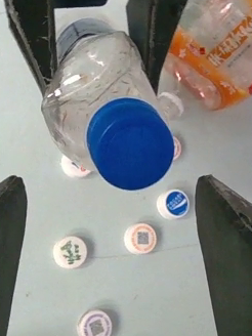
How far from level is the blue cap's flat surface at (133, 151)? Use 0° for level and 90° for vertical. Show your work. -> Normal (right, down, forward): x=0.17, y=0.33, z=-0.93
Up: x=0.35, y=-0.19, z=-0.92
Result: 32 degrees
